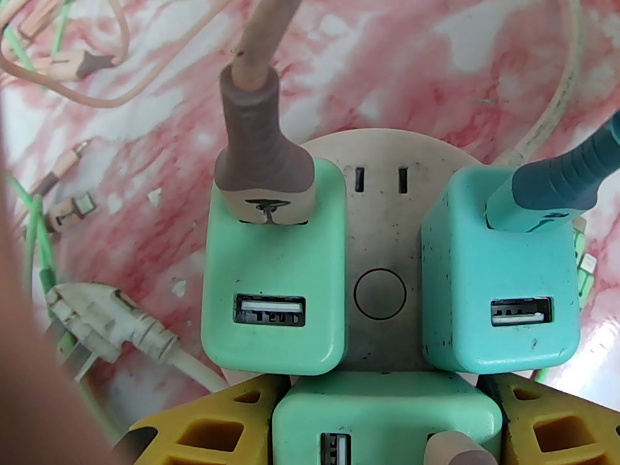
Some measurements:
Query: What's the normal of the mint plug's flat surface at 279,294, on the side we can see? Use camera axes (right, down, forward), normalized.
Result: (-0.09, -0.24, -0.97)
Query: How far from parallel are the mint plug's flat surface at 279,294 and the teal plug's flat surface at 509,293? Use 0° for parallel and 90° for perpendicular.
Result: 2 degrees
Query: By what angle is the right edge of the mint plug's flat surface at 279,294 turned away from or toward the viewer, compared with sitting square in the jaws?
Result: away from the viewer by 1 degree
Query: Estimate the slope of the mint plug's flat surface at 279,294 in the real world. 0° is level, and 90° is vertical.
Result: 0 degrees
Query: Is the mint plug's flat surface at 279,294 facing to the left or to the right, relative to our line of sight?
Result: to the left
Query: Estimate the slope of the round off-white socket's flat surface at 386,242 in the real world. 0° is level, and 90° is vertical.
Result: 4 degrees
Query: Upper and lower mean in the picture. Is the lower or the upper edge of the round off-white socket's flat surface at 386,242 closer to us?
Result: the lower edge
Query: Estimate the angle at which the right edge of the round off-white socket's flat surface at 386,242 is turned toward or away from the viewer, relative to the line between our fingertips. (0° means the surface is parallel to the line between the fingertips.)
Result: toward the viewer by 2 degrees
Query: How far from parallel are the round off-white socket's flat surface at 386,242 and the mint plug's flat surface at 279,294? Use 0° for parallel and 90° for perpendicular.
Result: 4 degrees
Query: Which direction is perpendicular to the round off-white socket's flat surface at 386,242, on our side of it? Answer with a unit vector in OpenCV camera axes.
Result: (-0.15, -0.25, -0.96)
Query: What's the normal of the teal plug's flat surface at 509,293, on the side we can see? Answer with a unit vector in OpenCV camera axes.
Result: (-0.10, -0.28, -0.95)
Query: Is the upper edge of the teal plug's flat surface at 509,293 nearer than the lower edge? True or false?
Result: false
